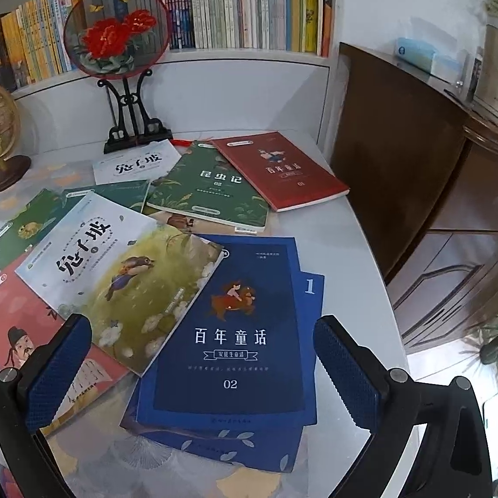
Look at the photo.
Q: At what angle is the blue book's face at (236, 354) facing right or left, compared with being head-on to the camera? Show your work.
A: Normal (right, down, forward): x=0.11, y=-0.62, z=-0.78
Result: 5° right
